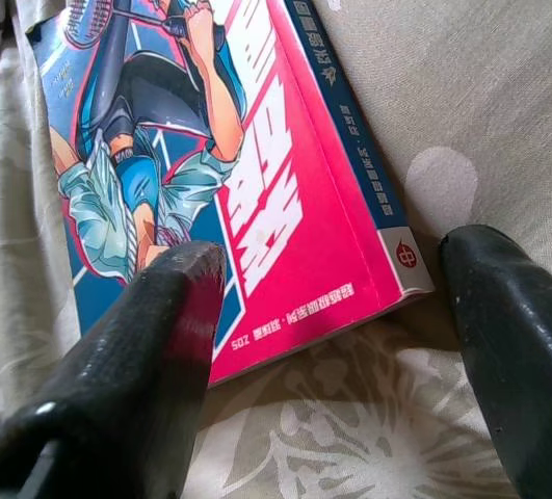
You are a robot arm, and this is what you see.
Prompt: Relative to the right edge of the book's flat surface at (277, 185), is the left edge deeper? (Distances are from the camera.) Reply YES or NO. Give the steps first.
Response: Normal (right, down, forward): (-0.75, -0.02, -0.66)
Result: YES

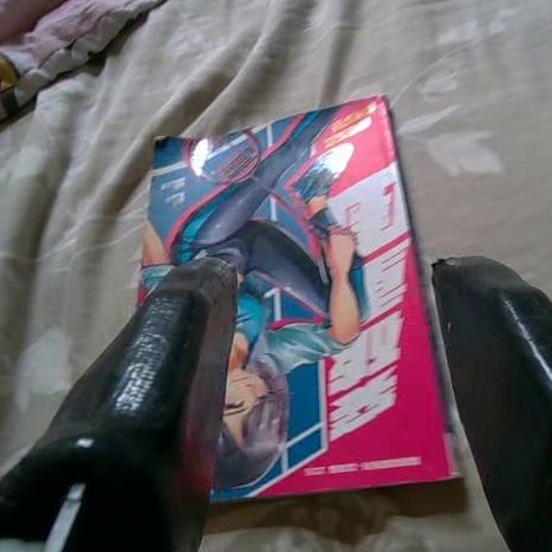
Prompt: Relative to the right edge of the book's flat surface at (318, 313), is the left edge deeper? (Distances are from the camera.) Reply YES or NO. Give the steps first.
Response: Normal (right, down, forward): (-0.35, -0.42, -0.84)
Result: YES

